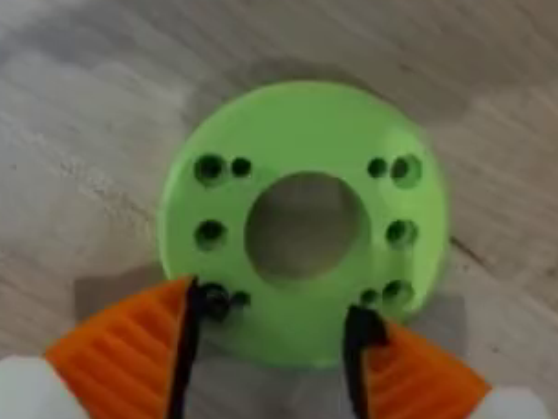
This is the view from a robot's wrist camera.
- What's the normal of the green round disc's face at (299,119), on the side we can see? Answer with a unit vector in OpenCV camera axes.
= (0.10, 0.19, -0.98)
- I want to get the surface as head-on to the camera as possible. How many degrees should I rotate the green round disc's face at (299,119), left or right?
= turn it 7° left
